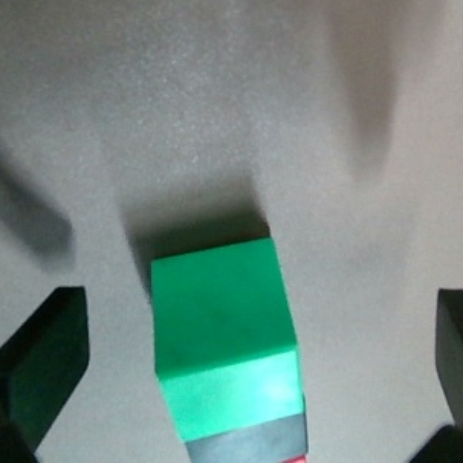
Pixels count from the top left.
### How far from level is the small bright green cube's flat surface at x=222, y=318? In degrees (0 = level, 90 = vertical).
88°

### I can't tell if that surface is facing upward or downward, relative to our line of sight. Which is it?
up

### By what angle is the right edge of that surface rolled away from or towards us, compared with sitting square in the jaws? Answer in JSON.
{"direction": "none", "degrees": 0}

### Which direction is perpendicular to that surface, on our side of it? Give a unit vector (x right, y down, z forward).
x=-0.10, y=-0.67, z=-0.74

